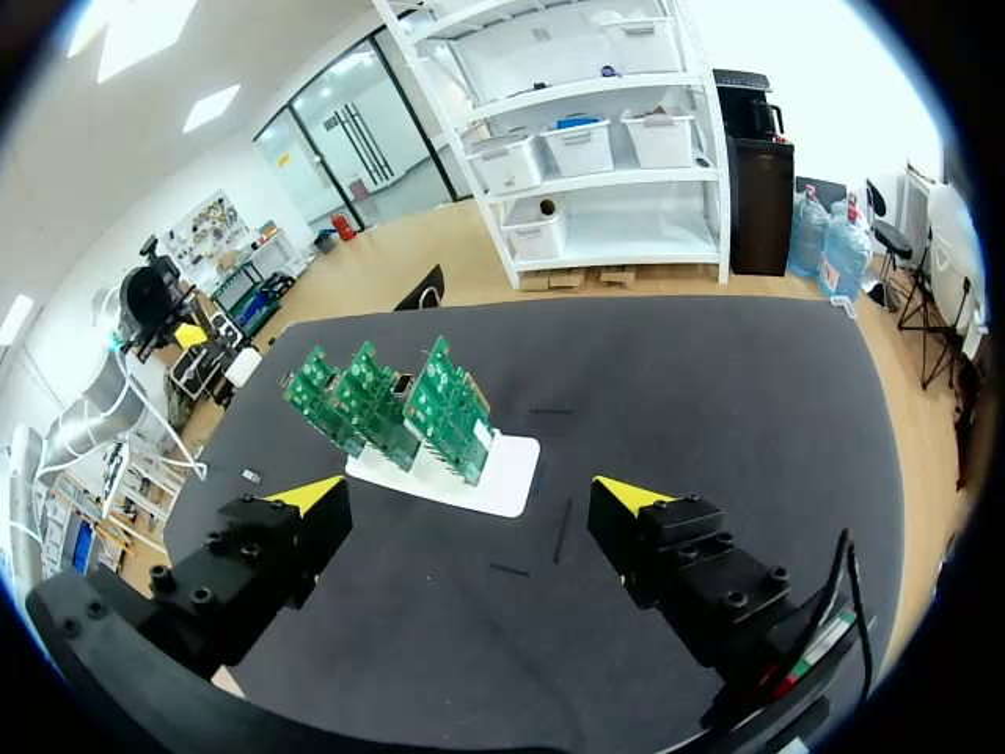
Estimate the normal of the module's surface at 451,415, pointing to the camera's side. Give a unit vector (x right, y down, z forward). x=0.91, y=0.03, z=-0.41
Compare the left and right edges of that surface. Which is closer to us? left
